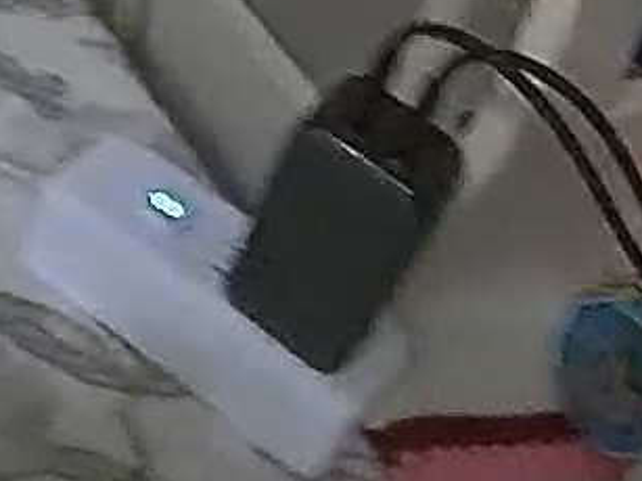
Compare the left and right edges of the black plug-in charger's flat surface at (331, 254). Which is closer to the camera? Right
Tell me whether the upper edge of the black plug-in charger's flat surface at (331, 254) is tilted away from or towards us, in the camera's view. Towards
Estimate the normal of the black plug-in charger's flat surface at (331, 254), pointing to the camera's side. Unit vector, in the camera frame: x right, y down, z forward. [-0.39, 0.45, -0.80]
